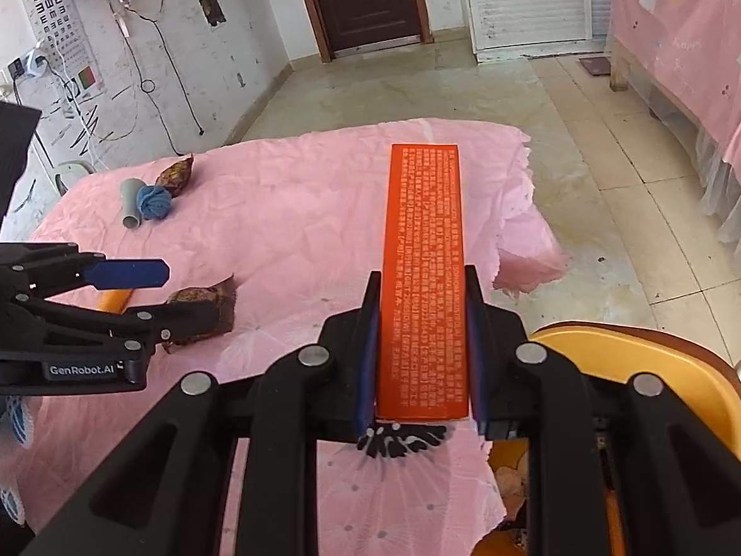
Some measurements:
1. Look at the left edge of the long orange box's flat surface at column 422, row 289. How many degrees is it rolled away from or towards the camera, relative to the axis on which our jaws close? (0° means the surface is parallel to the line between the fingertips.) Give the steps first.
Normal (right, down, forward): [-0.10, -0.38, -0.92]
Line between the fingertips: [0.99, 0.02, -0.12]
Result: 0 degrees
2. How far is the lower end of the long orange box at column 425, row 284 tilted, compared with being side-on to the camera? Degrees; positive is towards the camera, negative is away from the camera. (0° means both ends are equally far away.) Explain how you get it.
Ends: lower column 427, row 422; upper column 423, row 143
Axis, upper to lower (right, down, forward): [-0.06, 0.92, -0.38]
Result: 25
